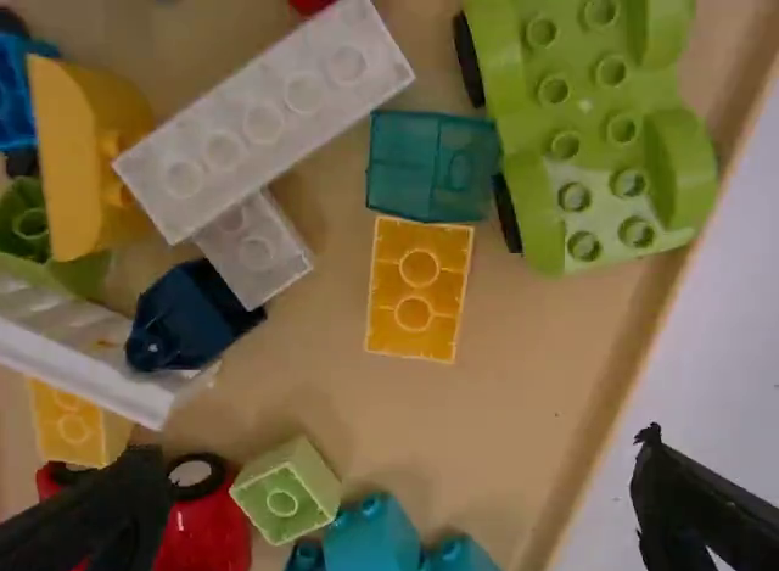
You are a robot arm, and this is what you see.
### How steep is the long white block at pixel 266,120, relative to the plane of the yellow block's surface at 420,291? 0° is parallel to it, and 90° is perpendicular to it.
6 degrees

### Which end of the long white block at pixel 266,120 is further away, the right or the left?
the left end

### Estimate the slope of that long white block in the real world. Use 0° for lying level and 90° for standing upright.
7 degrees

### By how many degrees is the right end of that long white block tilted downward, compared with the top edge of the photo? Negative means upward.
-36

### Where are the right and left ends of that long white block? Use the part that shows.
391,30 and 141,210

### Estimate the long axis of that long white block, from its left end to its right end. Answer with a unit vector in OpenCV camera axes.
(0.84, -0.53, -0.15)

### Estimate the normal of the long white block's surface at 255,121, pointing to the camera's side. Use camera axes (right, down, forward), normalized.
(-0.01, 0.28, -0.96)

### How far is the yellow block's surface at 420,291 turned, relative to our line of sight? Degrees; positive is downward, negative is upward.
15

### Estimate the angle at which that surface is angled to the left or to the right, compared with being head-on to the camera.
to the left by 5 degrees

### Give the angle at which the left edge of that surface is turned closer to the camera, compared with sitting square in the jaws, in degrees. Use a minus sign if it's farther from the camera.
-7

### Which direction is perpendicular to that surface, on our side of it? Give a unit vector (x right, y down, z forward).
(-0.14, 0.24, -0.96)

